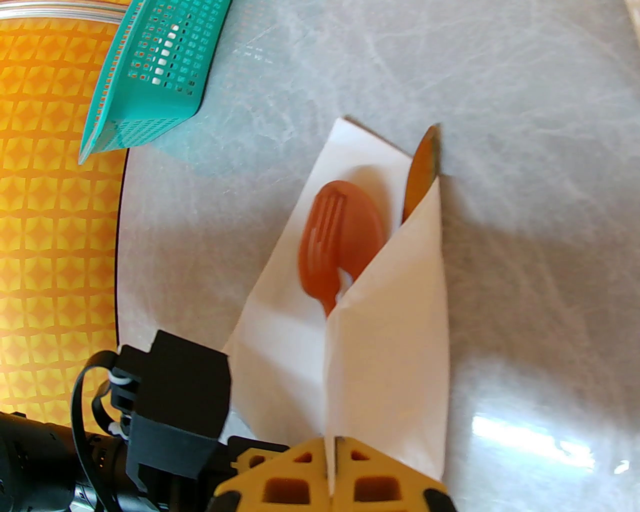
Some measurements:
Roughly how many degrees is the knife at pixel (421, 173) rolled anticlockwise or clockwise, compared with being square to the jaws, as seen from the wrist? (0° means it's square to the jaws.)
Clockwise by 19°
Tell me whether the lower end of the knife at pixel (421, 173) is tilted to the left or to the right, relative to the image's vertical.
To the left
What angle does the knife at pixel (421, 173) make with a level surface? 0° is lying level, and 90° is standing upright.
4°
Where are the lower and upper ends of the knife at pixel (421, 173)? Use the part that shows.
(404, 223) and (437, 123)
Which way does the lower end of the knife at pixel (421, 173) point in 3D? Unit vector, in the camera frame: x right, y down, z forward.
[-0.31, 0.94, 0.16]
